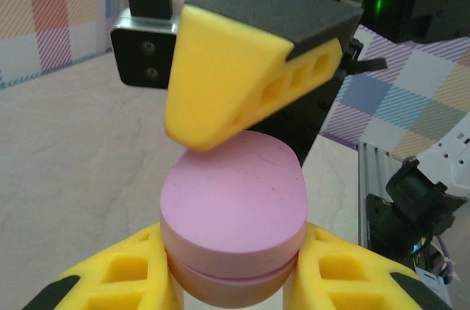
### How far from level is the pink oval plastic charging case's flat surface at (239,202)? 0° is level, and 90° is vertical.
14°.

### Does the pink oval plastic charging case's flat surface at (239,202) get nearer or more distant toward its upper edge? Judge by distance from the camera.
More distant.

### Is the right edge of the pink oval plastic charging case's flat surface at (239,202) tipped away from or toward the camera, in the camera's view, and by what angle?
2° away.

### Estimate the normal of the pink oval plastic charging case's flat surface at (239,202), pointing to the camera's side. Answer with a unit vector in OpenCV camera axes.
[0.02, -0.79, -0.61]

